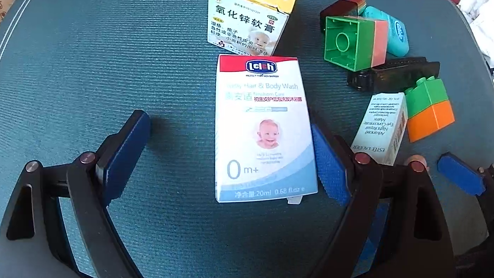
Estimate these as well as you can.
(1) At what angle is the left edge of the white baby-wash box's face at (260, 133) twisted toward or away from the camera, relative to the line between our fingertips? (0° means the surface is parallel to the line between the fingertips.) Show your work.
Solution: Normal (right, down, forward): x=0.15, y=-0.24, z=-0.96
Line between the fingertips: x=0.99, y=-0.02, z=0.12
Result: 2° toward
